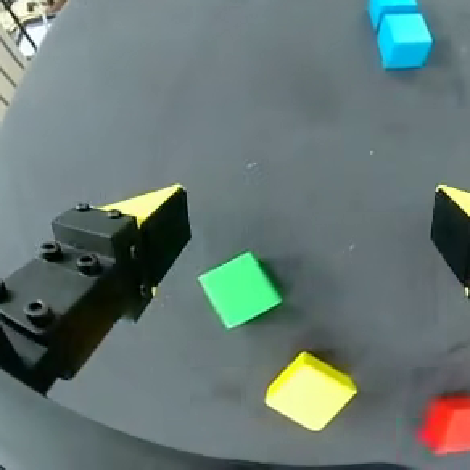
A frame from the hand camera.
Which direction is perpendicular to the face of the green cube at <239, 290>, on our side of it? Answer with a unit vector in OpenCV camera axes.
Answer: (-0.18, -0.18, -0.97)
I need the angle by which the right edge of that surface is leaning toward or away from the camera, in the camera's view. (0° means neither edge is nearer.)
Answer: 10 deg toward the camera
